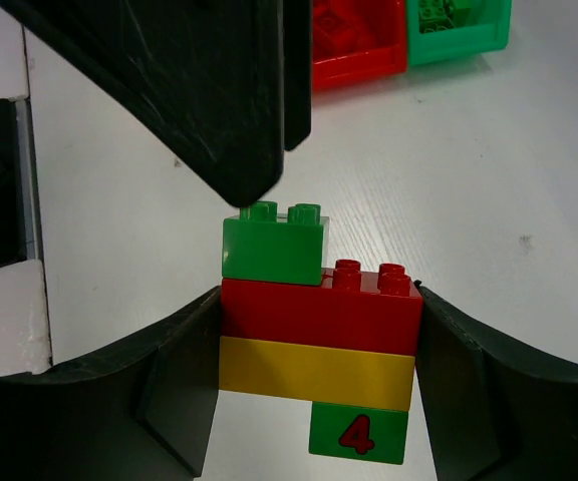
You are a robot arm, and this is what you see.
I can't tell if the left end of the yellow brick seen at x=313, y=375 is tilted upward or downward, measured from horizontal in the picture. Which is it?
Up
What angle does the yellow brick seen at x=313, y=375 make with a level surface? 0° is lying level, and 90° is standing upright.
4 degrees
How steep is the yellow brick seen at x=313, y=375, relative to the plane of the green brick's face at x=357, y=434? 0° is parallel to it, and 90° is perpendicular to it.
1 degree
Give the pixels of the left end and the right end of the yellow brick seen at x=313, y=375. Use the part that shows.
x=216, y=360 and x=412, y=390
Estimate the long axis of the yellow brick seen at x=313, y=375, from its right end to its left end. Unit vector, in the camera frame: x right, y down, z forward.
[-0.98, -0.12, 0.16]
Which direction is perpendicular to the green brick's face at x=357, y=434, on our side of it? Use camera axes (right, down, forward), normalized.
[-0.17, 0.21, -0.96]
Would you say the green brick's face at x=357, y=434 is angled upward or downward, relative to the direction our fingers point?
Up
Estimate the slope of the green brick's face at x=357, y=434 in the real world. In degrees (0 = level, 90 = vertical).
36 degrees
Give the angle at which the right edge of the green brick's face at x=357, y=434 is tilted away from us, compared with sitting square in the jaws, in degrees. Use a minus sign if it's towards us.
-5
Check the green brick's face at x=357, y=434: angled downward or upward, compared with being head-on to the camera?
Down
